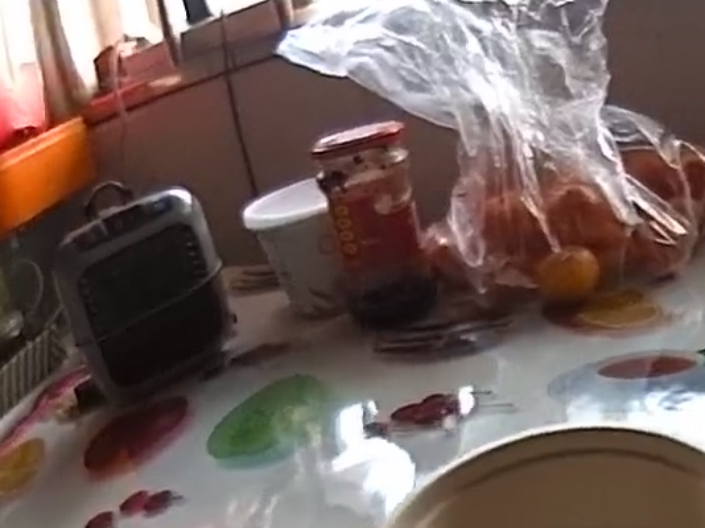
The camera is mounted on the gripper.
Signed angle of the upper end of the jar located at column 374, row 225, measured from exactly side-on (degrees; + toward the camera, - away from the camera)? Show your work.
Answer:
Ends: upper column 354, row 127; lower column 397, row 323
Axis, lower to upper (right, down, forward): (-0.25, -0.92, -0.29)
Result: 15
